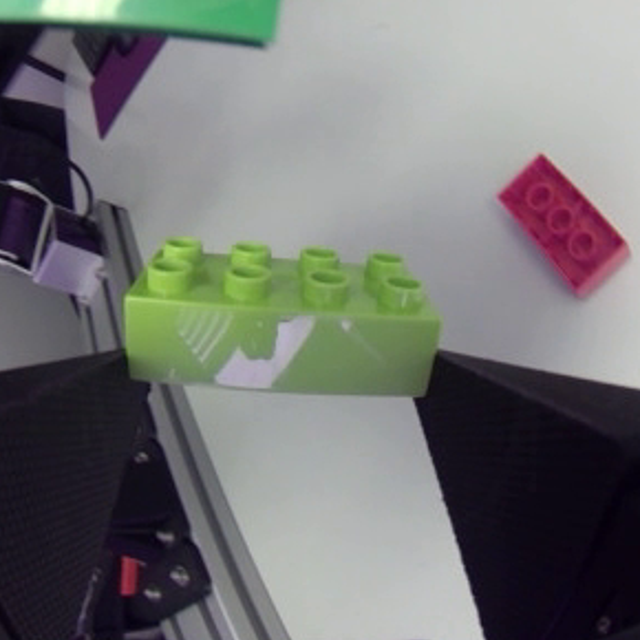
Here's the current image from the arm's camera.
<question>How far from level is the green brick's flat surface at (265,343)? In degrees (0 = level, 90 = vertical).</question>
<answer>55°</answer>
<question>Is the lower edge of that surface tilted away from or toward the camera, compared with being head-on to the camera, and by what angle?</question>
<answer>away from the camera by 24°</answer>
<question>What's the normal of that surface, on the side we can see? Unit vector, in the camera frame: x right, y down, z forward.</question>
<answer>[0.07, 0.37, -0.93]</answer>
